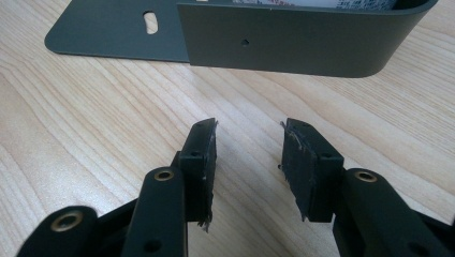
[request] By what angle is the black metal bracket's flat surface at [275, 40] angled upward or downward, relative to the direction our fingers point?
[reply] Downward by 43°
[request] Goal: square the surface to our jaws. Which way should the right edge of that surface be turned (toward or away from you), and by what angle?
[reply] Turn it away from me by 6°
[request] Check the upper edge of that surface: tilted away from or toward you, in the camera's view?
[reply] Toward me
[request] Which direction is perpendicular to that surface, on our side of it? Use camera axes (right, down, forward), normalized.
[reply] x=-0.11, y=0.87, z=-0.48
